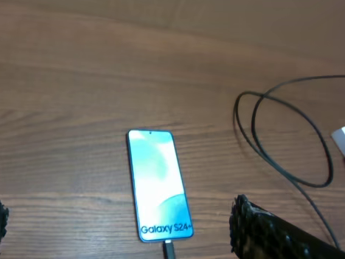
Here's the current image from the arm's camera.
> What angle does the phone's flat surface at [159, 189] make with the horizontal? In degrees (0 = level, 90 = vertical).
2 degrees.
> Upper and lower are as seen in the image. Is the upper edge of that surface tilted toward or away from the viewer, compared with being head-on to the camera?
Away from the viewer.
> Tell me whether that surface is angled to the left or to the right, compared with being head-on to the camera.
To the right.
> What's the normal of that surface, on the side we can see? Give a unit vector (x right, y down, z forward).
x=0.41, y=-0.49, z=-0.77
